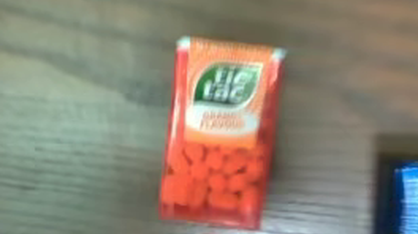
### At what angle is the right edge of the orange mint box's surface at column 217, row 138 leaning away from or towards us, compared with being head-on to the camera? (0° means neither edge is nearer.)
Away from us by 1 degree.

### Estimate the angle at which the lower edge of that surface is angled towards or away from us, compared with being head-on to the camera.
Away from us by 8 degrees.

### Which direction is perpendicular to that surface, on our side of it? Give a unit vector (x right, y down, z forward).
x=0.01, y=0.10, z=-1.00

